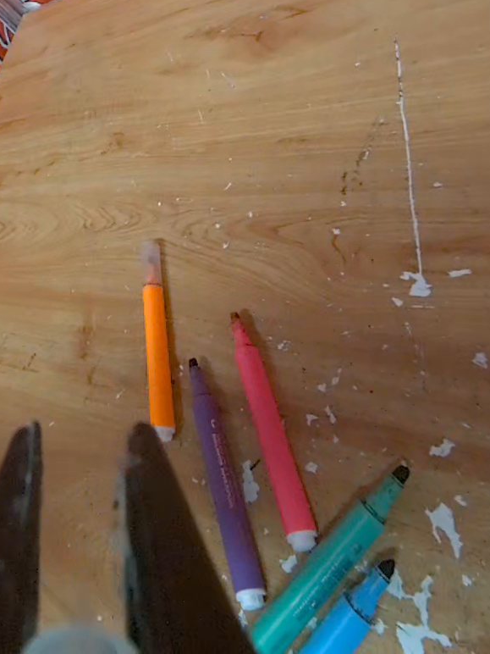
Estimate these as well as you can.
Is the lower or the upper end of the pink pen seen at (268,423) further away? upper
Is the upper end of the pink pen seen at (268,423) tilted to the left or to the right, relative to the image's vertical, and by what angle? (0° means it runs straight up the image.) left by 17°
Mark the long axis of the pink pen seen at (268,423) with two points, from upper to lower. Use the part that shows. (234,314) and (307,551)
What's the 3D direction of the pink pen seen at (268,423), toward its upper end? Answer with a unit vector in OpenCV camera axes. [-0.26, -0.85, 0.46]
